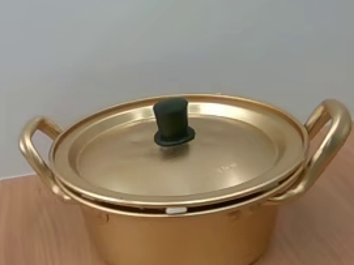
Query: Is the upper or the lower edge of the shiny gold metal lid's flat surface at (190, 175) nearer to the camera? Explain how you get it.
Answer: Normal (right, down, forward): x=-0.08, y=-0.91, z=-0.40
Result: The lower edge.
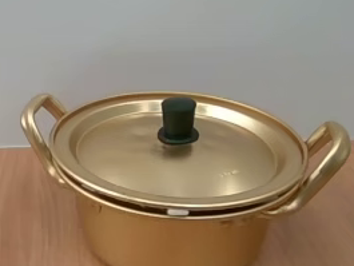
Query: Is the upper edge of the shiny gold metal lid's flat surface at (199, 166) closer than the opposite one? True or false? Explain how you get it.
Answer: Normal (right, down, forward): x=0.05, y=-0.90, z=-0.43
Result: False.
